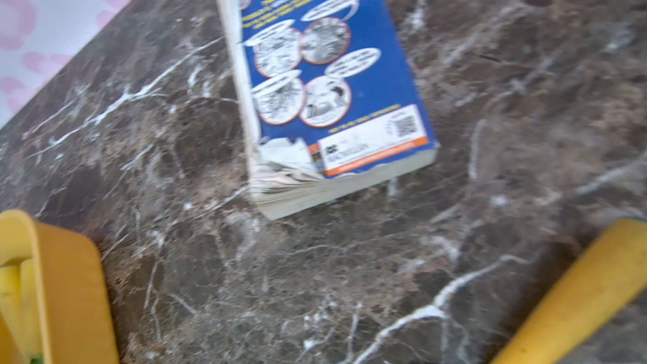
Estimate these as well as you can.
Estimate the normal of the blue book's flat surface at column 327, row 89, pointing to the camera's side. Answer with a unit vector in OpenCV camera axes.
x=-0.15, y=-0.36, z=-0.92
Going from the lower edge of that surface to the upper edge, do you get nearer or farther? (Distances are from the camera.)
Farther
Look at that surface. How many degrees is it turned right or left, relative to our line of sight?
Left by 11 deg
